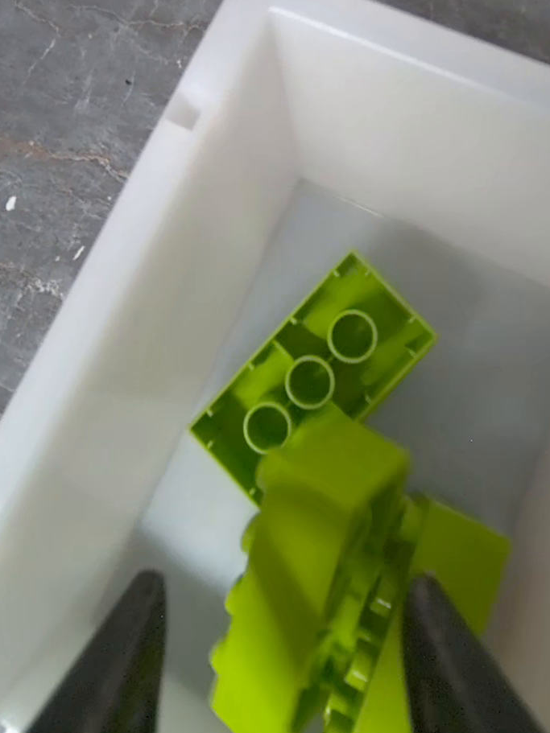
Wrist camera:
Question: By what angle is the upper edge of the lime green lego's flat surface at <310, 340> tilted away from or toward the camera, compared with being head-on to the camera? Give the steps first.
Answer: Normal (right, down, forward): [-0.15, -0.09, -0.98]
Result: Away from the camera by 7 degrees.

